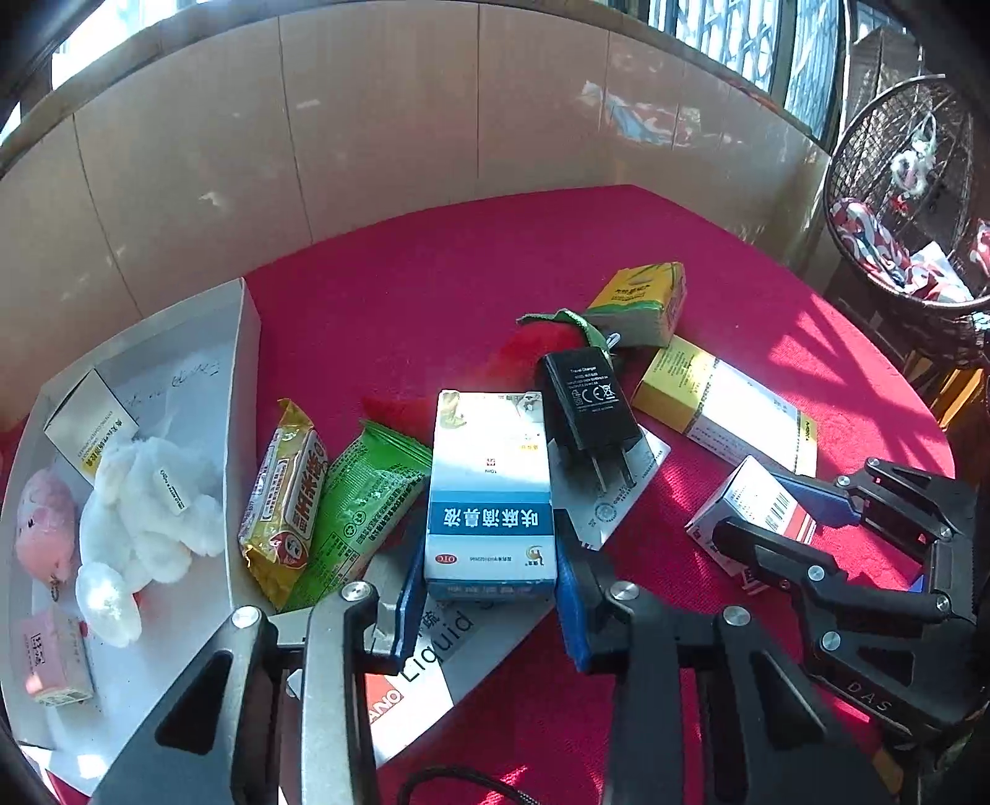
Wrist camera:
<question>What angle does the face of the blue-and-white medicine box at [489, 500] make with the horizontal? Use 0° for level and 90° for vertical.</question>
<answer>1°.</answer>
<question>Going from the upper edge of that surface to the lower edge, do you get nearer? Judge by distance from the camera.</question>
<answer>Yes.</answer>
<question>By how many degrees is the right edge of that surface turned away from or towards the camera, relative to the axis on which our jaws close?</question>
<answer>0°.</answer>
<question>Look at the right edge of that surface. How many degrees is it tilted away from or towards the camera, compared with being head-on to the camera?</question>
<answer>Away by 1°.</answer>
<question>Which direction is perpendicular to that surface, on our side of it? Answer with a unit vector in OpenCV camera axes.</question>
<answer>x=0.02, y=-0.65, z=-0.76</answer>
